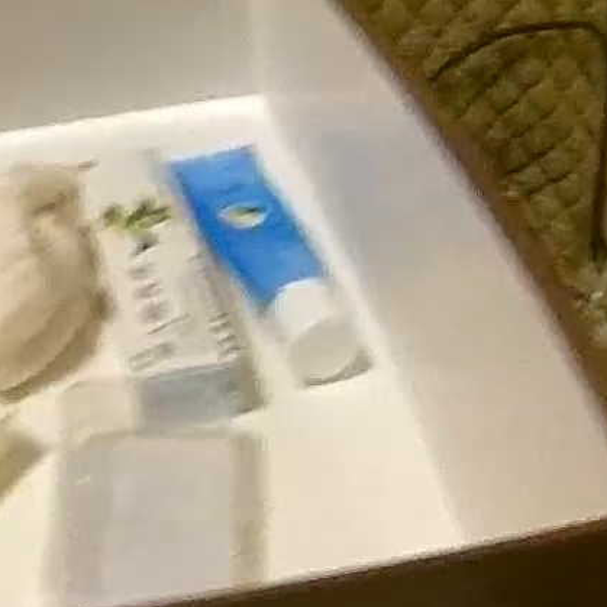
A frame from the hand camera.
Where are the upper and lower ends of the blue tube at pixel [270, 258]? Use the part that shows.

[193, 141] and [341, 379]

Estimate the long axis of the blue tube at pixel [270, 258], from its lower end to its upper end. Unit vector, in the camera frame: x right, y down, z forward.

[-0.33, -0.53, 0.78]

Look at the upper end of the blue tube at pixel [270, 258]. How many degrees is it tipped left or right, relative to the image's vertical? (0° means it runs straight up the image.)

32 deg left

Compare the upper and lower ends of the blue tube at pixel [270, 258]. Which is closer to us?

the lower end

